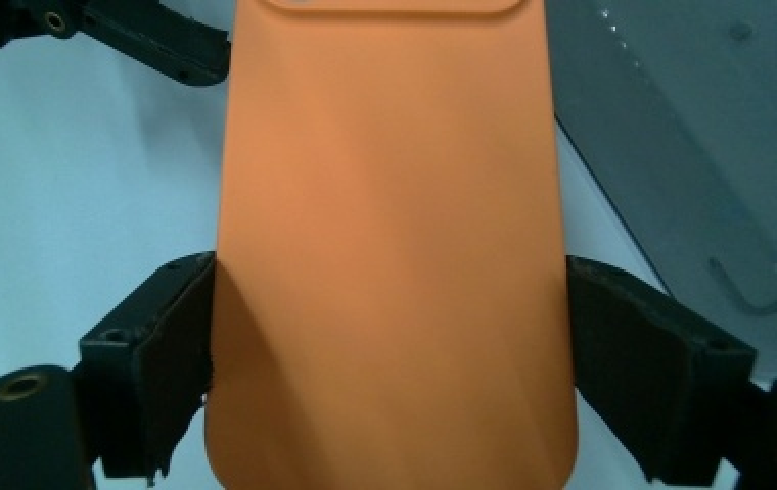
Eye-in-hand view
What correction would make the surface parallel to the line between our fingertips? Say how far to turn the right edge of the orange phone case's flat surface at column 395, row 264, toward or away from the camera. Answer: turn it away from the camera by 2 deg
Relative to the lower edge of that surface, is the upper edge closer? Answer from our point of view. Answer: no
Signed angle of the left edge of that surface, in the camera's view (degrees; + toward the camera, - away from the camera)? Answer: 5
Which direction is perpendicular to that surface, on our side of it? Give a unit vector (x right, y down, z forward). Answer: x=0.08, y=-0.19, z=-0.98
